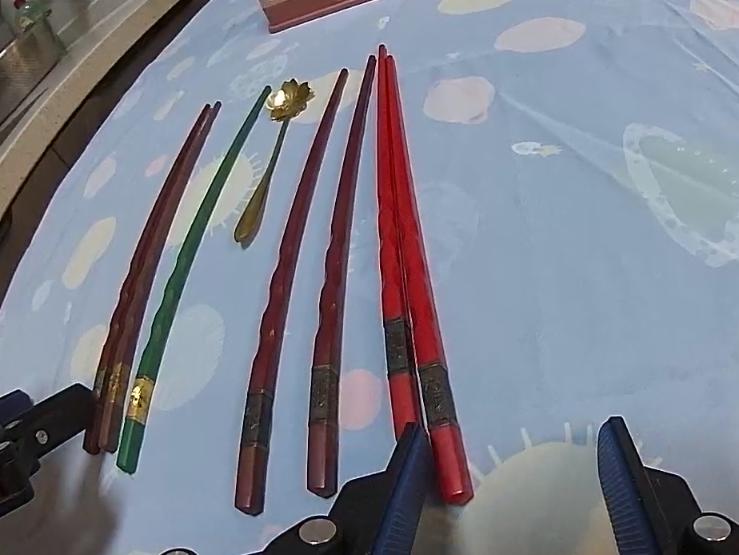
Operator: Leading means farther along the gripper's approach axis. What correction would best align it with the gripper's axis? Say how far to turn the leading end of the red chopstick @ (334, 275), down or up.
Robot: Turn it 42° down.
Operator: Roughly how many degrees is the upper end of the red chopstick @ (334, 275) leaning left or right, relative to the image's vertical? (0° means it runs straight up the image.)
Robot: 6° right.
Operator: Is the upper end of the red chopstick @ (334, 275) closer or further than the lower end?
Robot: Further.
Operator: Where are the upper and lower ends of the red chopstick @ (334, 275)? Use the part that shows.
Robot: (372, 56) and (322, 497)
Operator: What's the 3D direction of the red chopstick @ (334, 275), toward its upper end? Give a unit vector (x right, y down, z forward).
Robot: (0.05, -0.79, 0.61)
